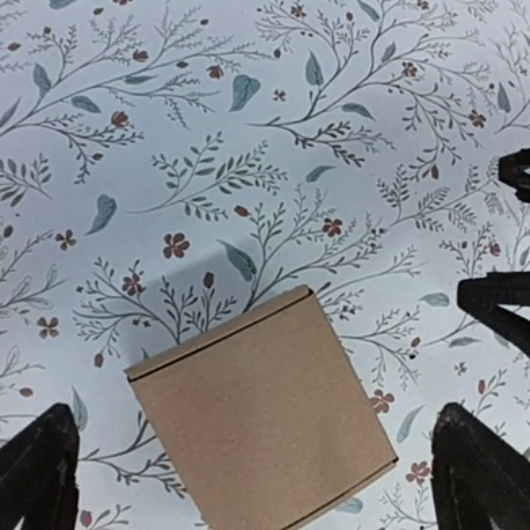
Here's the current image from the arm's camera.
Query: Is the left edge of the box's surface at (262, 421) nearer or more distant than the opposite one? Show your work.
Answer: Normal (right, down, forward): (0.23, -0.16, -0.96)
Result: nearer
